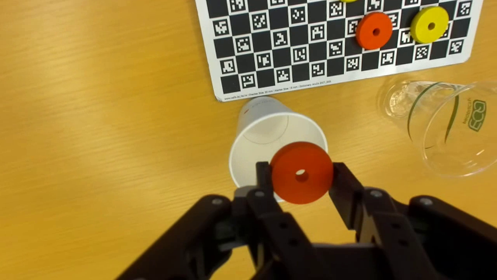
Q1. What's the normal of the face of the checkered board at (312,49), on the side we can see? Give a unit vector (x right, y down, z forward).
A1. [0.09, 0.47, -0.88]

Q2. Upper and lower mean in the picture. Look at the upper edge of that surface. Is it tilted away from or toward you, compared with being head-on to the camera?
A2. Toward.

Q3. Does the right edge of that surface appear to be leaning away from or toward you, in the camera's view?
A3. Away.

